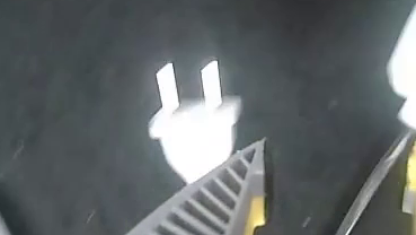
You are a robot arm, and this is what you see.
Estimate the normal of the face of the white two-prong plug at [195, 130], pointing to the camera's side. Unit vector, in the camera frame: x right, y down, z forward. x=-0.22, y=0.30, z=-0.93
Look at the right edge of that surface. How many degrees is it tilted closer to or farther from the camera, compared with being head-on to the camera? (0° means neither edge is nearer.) closer by 15 degrees
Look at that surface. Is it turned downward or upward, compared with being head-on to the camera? down
